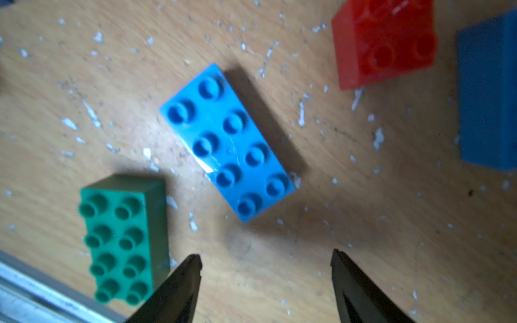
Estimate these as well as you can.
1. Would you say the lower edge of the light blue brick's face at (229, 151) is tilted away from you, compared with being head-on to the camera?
yes
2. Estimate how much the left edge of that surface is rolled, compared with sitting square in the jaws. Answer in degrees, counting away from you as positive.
-3
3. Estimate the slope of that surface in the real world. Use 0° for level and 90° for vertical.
4°
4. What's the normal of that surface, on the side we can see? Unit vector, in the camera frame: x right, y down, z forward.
[0.04, 0.28, -0.96]
